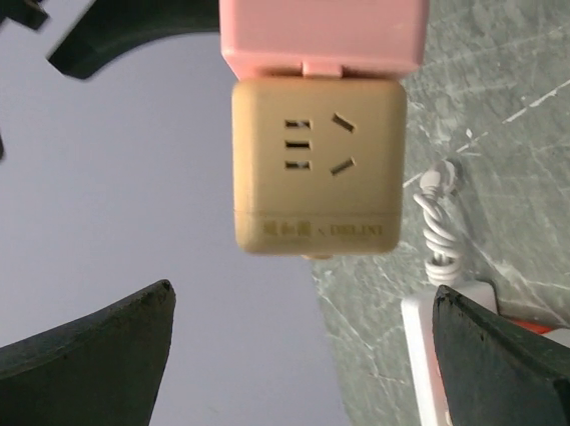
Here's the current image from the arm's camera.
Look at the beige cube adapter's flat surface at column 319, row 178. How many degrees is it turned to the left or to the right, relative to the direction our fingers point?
right by 5 deg
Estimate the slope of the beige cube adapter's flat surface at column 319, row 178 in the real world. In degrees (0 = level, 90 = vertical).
69 deg
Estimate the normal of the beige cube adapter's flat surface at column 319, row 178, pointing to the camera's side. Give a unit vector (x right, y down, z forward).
(-0.02, 0.14, -0.99)
